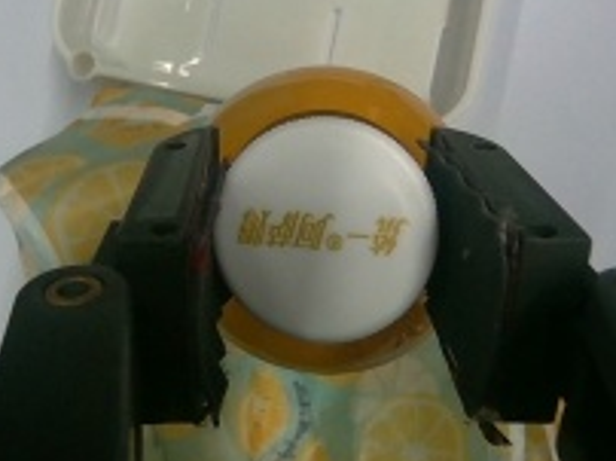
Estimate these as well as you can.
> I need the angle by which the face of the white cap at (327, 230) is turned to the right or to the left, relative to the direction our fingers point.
4 deg left
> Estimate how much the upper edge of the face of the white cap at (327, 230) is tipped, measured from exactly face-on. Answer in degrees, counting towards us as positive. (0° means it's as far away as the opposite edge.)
7
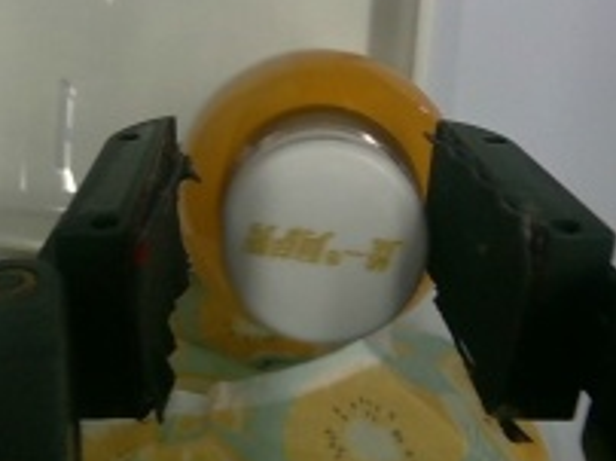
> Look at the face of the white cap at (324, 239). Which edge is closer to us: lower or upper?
Upper
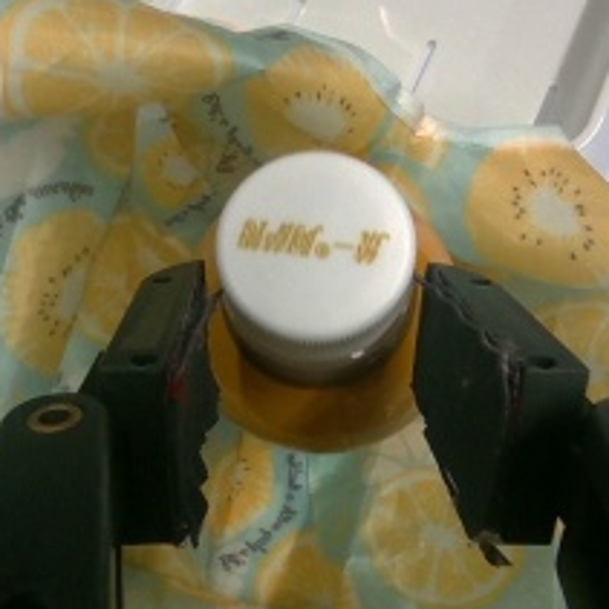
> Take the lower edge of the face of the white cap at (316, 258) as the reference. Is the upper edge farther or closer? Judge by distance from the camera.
Farther
